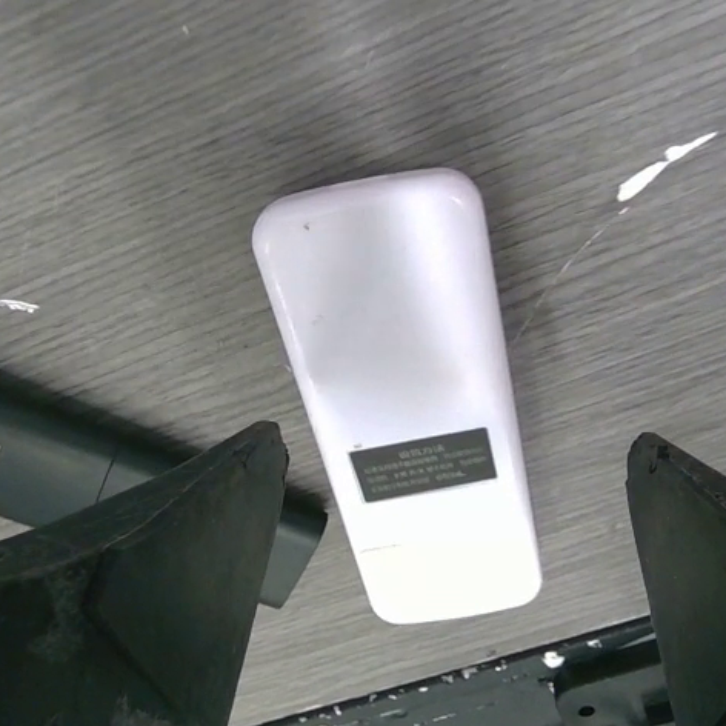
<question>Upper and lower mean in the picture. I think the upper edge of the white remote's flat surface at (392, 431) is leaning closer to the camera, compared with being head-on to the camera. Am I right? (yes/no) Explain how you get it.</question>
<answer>Normal (right, down, forward): [-0.09, 0.44, -0.89]
Result: yes</answer>
